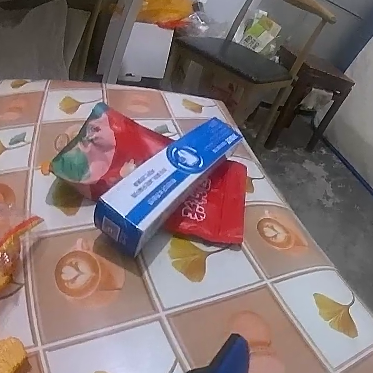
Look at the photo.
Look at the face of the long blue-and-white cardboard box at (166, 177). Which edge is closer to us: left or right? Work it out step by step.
Normal (right, down, forward): x=0.33, y=-0.69, z=-0.64
Result: The left edge
